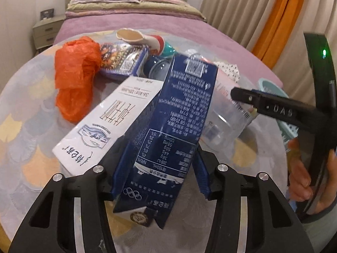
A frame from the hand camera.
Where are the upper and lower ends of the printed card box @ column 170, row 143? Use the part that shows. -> column 196, row 58 and column 139, row 224
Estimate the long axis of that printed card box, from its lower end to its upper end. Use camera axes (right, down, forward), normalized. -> [0.32, -0.94, 0.13]
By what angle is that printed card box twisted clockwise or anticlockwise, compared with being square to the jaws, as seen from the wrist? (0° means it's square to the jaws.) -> 22 deg clockwise
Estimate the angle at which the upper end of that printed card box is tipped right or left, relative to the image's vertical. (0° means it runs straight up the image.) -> 19 deg right
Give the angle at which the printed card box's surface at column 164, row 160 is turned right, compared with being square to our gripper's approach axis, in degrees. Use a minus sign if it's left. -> 0
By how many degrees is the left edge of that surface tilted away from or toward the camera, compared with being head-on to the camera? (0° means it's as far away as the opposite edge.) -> 2 deg toward the camera
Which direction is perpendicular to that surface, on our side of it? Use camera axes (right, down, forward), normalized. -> [0.06, -0.13, -0.99]
